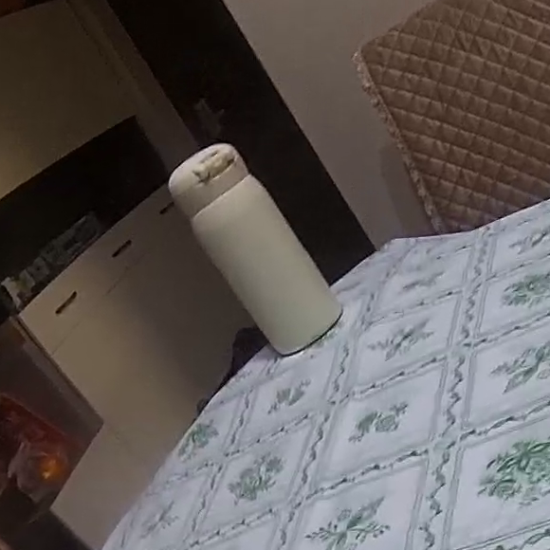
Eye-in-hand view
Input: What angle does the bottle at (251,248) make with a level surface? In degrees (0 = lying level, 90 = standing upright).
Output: 89 deg
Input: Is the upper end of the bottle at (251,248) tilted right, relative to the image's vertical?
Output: no
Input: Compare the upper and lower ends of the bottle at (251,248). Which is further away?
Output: lower
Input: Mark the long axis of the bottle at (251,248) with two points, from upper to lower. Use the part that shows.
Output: (190,157) and (315,340)
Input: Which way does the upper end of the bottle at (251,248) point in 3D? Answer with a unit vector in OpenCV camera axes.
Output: [-0.56, -0.80, -0.22]
